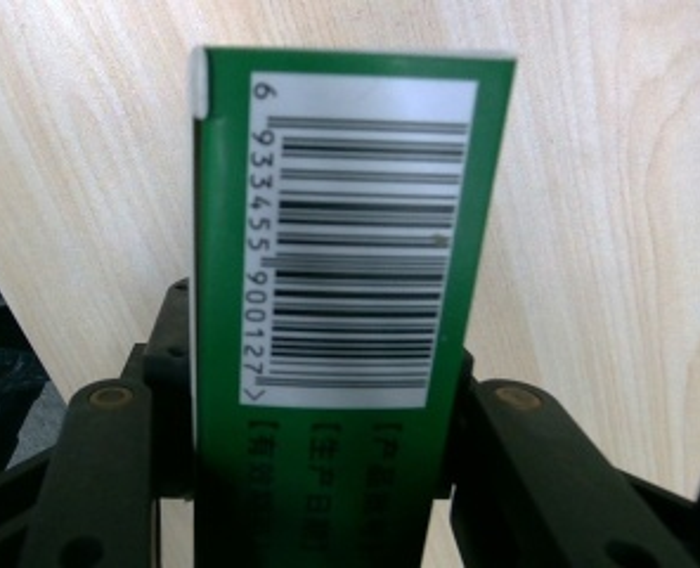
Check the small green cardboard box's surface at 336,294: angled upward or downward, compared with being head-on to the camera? downward
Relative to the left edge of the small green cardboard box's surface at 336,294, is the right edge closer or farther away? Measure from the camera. farther away
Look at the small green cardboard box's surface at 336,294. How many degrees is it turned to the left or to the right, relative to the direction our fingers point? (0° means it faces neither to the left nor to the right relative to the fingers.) 0°
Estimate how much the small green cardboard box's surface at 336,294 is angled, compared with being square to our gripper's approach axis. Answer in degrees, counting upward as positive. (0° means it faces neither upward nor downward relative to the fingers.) -1
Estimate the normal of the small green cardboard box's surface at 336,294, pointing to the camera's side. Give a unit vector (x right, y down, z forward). [0.20, 0.33, -0.92]
